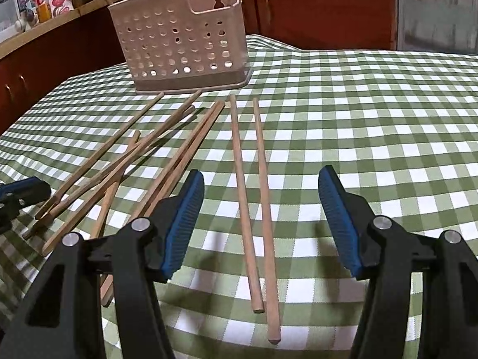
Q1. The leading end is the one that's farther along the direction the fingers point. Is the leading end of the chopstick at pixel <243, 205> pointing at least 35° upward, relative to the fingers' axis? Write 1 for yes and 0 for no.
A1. 0

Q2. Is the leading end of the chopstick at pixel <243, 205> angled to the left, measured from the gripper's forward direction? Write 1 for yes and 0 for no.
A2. 1

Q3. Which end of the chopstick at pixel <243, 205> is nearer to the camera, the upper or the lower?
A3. lower

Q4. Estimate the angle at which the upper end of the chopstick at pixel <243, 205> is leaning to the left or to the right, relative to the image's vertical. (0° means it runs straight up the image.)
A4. 7° left

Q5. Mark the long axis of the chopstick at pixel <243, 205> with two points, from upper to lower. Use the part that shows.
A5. <232, 94> and <258, 312>

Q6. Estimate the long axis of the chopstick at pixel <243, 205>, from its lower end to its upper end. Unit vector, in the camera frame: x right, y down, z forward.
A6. [-0.07, -0.73, 0.68]

